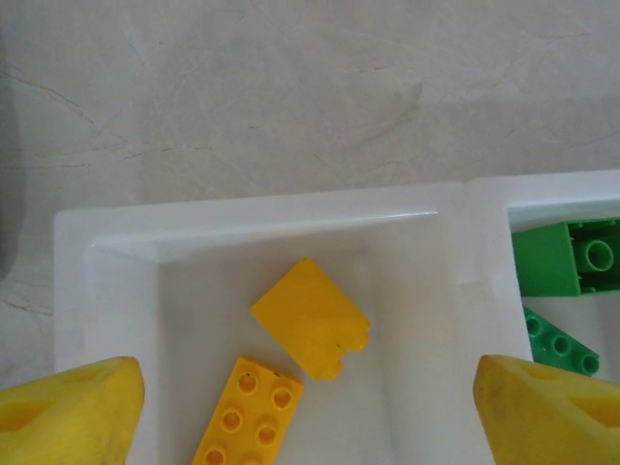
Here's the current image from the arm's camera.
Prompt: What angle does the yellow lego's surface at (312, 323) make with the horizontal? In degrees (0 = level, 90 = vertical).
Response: 5°

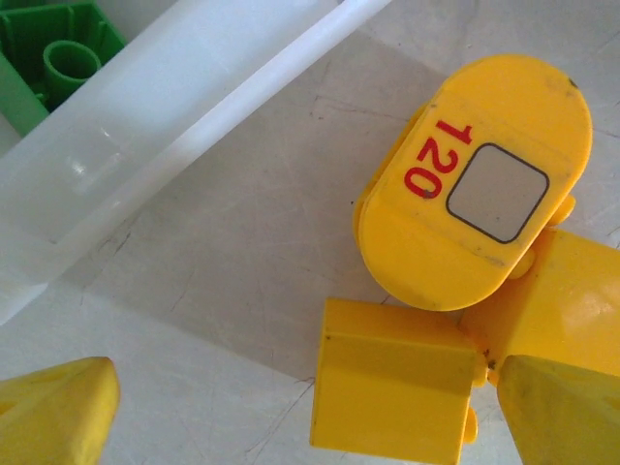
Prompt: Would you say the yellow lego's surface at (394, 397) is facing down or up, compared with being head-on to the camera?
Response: Down

